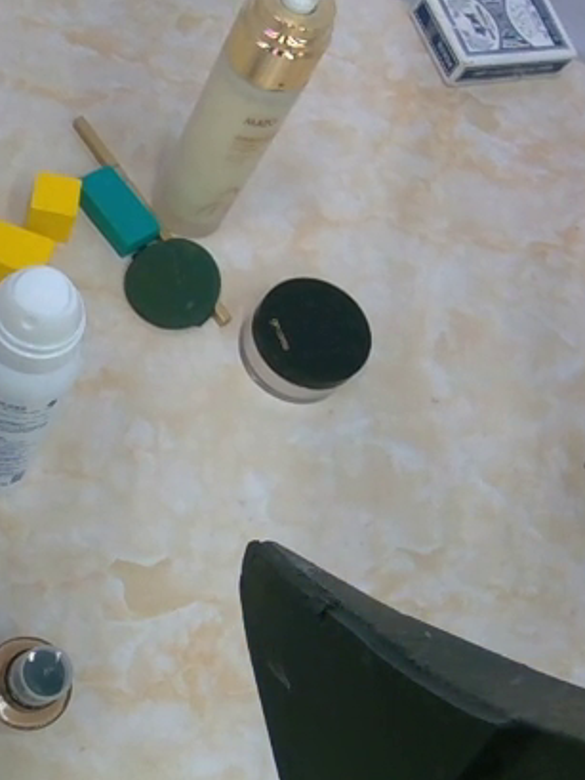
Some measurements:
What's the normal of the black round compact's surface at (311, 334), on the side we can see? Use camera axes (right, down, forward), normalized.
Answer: (0.40, -0.39, -0.83)
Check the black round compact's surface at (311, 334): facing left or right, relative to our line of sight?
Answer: Right
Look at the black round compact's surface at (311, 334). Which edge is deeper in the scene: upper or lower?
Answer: The upper edge
